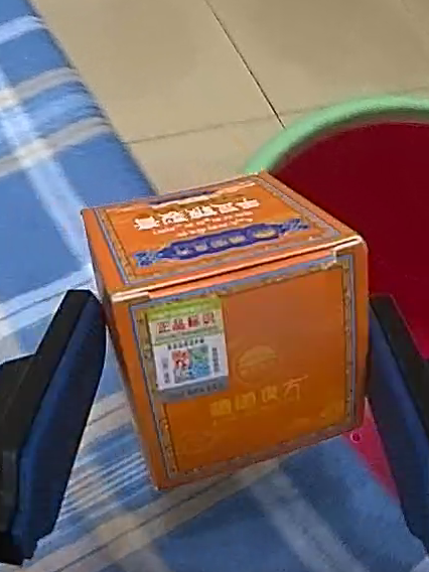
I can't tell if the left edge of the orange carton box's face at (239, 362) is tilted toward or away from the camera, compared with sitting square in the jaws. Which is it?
toward
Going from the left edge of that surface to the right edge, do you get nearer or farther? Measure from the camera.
farther
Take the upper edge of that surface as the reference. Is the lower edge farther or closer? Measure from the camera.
farther
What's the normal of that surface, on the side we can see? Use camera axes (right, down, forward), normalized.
[0.23, 0.36, -0.91]
